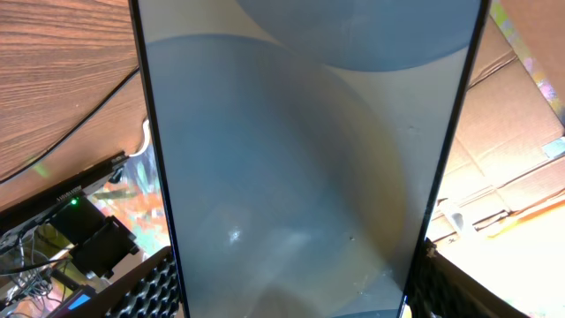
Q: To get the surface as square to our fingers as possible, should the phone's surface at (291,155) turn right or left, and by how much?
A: 0 degrees
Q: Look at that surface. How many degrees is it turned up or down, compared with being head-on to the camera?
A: down by 22 degrees
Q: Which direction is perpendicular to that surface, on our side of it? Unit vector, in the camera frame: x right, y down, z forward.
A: [0.00, 0.38, -0.92]
